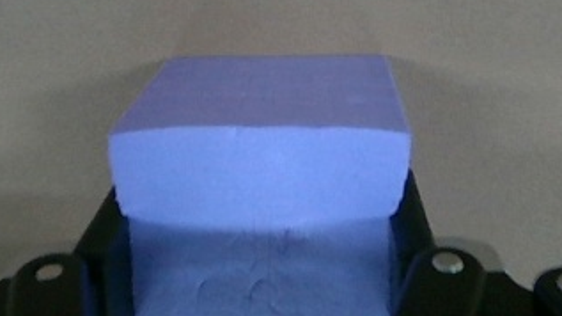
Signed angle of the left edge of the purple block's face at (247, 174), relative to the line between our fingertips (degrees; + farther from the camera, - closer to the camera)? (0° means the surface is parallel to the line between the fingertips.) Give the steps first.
Normal (right, down, forward): x=-0.03, y=0.39, z=-0.92
Line between the fingertips: x=1.00, y=-0.01, z=-0.04
Result: 0

